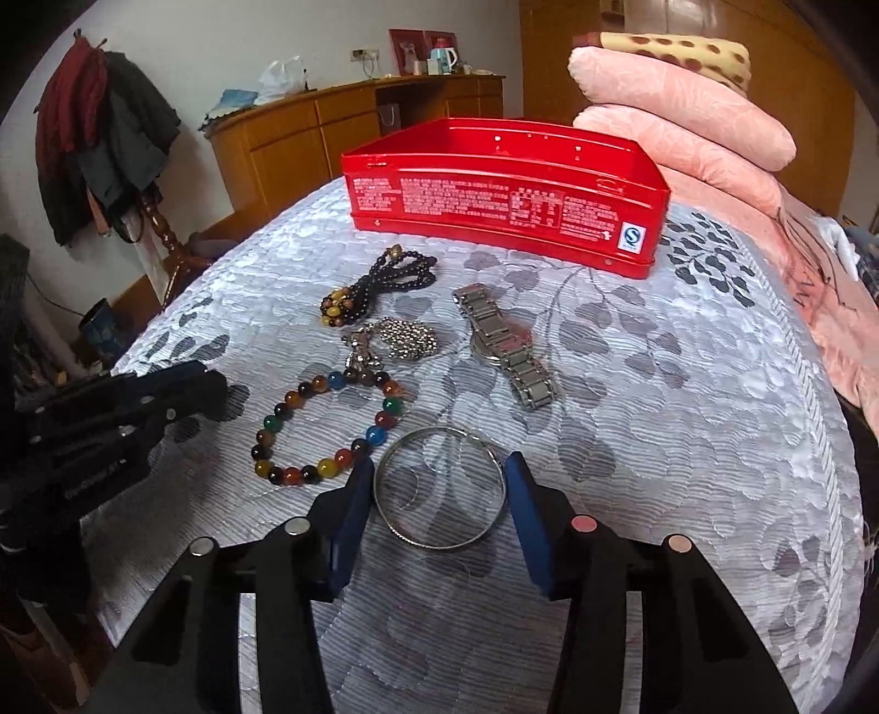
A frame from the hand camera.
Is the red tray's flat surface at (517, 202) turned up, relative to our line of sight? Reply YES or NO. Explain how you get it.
Normal (right, down, forward): [-0.40, 0.68, -0.61]
Result: NO

